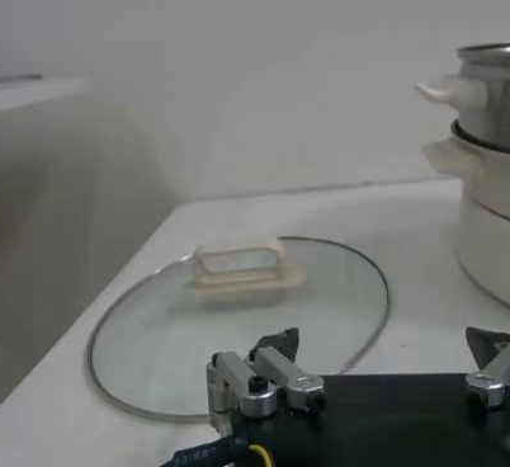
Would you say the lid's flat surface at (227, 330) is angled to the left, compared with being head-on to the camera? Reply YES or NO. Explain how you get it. Normal (right, down, forward): x=-0.17, y=-0.90, z=-0.41
Result: YES
